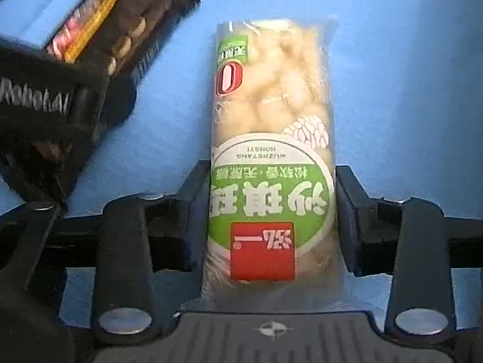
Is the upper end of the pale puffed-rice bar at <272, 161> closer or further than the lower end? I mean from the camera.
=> Further
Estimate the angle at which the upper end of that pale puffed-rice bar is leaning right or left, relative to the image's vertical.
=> 3 degrees left
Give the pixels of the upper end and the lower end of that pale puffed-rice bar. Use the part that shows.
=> <265, 19> and <279, 302>
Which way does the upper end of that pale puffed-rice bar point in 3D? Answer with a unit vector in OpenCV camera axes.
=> [-0.01, -0.92, 0.39]
